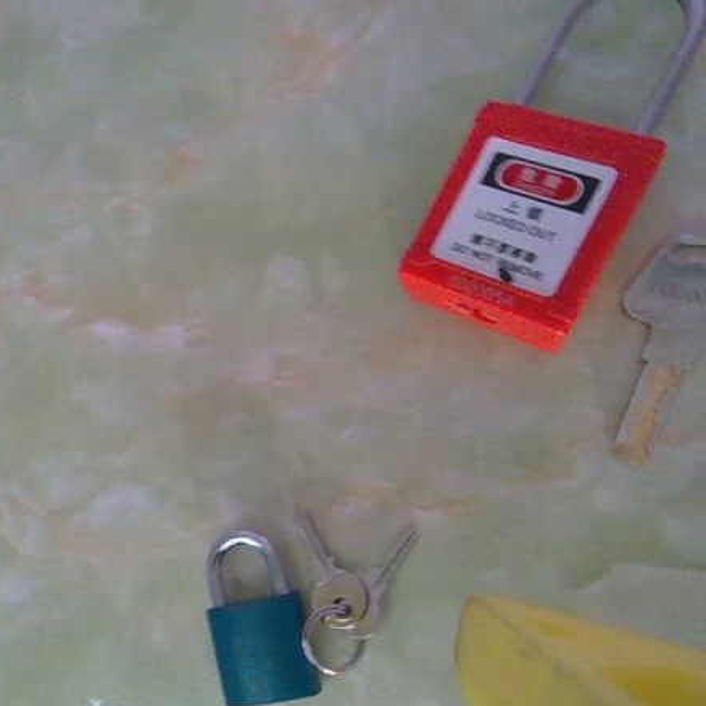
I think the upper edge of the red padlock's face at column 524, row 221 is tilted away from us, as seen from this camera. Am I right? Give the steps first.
Normal (right, down, forward): x=-0.18, y=-0.21, z=-0.96
Result: yep
